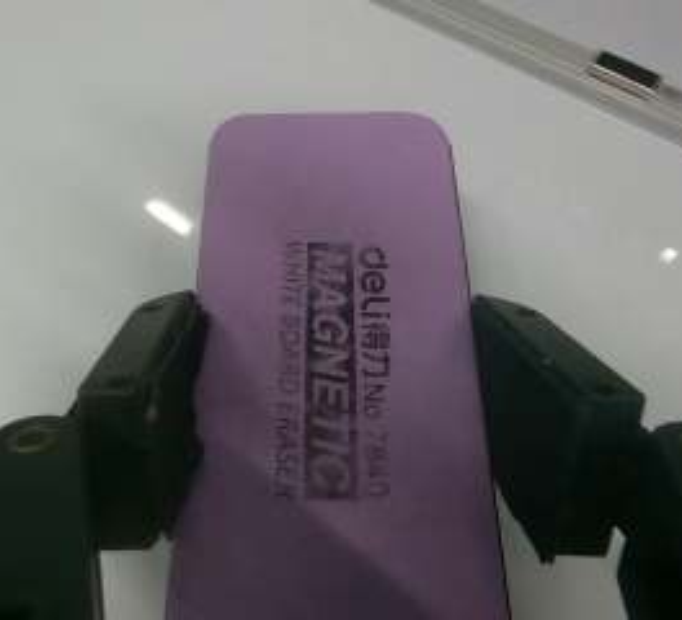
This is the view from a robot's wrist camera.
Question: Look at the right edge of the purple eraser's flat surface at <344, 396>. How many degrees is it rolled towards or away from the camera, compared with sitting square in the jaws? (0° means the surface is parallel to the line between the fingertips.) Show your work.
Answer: Normal (right, down, forward): [0.06, -0.37, -0.93]
Line between the fingertips: [0.99, 0.01, 0.12]
Result: Towards by 3 degrees.

